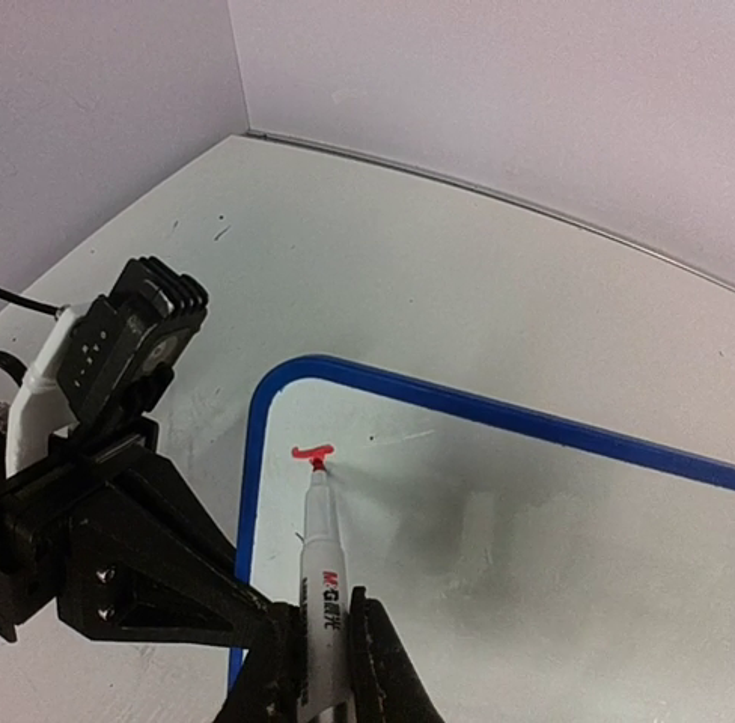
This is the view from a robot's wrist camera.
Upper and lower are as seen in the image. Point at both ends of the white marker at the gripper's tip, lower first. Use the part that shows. [328, 722] and [320, 457]
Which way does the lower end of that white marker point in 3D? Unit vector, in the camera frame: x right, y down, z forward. (0.10, 0.30, -0.95)
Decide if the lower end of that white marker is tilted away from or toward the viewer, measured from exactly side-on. Toward the viewer
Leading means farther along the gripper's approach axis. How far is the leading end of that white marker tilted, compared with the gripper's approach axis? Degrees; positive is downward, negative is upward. 9
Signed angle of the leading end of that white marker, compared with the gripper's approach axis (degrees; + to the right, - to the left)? -1
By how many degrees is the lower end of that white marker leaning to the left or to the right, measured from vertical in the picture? 2° to the right
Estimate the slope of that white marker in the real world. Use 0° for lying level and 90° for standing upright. 32°
